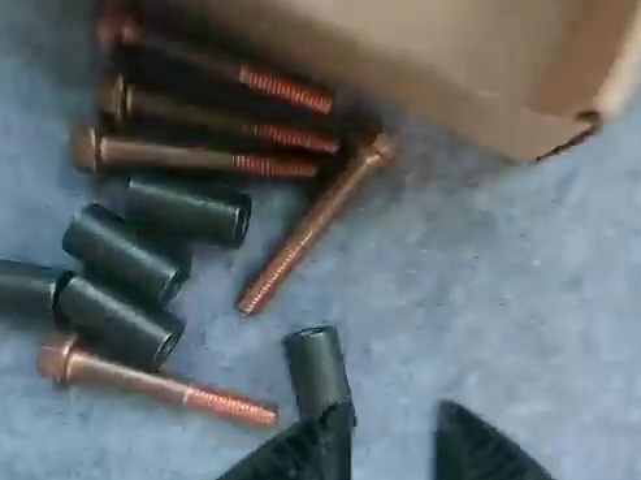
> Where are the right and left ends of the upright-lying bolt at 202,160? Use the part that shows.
317,171 and 70,147
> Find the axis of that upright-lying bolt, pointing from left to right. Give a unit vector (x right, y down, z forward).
(1.00, 0.07, 0.05)
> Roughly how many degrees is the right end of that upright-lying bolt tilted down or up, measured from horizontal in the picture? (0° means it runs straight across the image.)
6 degrees down
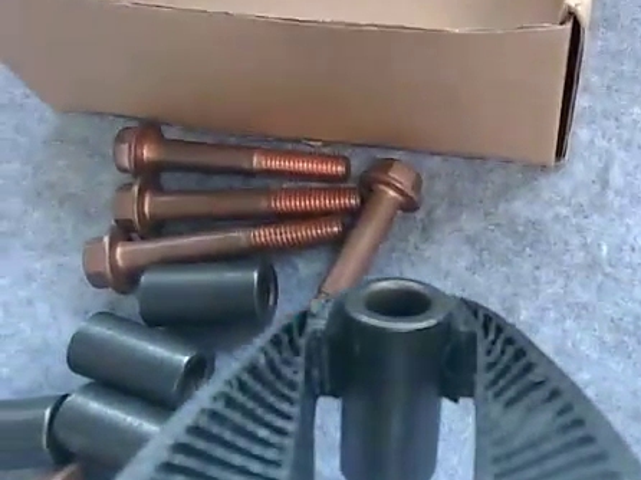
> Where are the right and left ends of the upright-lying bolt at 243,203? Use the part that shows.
360,200 and 112,206
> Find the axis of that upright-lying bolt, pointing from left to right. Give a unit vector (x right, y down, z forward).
(0.99, -0.02, -0.17)
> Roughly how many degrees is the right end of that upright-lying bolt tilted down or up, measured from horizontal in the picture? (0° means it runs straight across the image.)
1 degree up
